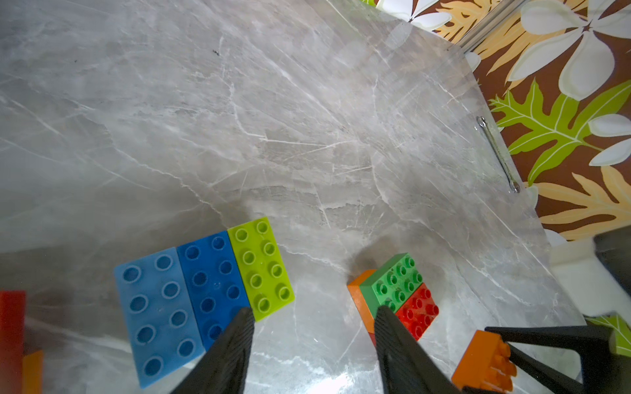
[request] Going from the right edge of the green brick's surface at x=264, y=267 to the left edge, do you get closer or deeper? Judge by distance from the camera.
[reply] Closer
